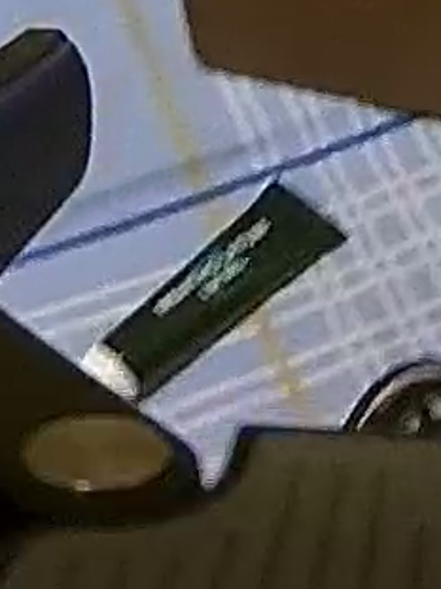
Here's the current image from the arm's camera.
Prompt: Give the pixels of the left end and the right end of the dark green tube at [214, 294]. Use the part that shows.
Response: [111, 385] and [316, 201]

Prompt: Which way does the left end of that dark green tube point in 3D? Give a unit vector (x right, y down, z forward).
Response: [-0.71, 0.66, -0.25]

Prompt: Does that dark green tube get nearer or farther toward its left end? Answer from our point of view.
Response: nearer

